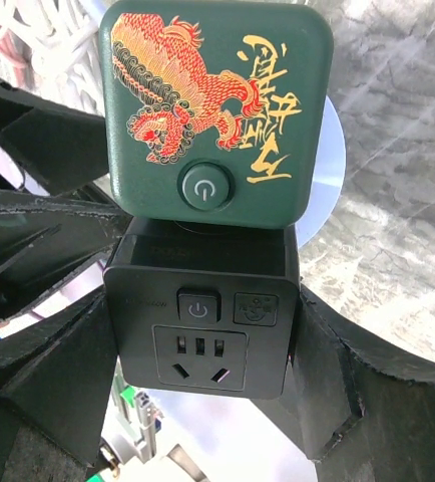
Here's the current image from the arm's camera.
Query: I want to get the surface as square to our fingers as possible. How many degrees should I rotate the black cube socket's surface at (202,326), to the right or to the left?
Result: Turn it to the right by 5°.
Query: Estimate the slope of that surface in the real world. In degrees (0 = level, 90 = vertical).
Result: 40°.
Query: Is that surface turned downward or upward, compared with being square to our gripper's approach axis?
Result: Upward.
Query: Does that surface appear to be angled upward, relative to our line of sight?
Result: No.
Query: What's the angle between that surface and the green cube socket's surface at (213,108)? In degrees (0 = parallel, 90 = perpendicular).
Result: 4°.
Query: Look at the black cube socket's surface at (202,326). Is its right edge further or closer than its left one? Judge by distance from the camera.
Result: Closer.
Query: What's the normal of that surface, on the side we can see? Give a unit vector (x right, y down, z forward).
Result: x=-0.09, y=0.49, z=-0.87
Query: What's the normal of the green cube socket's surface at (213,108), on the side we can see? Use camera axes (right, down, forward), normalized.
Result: x=-0.15, y=0.45, z=-0.88
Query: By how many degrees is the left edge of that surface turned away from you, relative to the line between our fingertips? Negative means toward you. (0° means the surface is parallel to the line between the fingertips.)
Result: 8
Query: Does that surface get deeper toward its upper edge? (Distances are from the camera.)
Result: No.
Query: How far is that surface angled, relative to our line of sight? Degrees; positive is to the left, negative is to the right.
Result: 9
